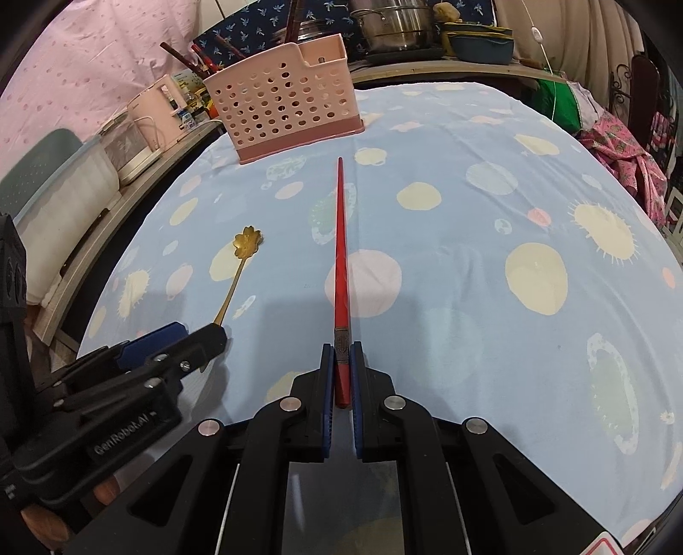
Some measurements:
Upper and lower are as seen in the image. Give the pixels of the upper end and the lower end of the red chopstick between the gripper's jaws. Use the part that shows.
column 340, row 157 and column 343, row 408
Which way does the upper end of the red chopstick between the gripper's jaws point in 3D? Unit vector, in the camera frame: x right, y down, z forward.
x=-0.01, y=-0.75, z=0.66
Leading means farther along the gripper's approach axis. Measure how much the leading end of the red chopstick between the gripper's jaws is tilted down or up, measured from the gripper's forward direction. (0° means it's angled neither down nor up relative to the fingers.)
up by 36°
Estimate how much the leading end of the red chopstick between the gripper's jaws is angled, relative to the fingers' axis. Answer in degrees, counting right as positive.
-1
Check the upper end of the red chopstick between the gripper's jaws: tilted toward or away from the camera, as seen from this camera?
away
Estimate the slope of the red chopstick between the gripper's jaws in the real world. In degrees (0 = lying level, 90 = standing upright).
2°
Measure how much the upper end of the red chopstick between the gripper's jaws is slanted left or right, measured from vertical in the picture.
left by 1°
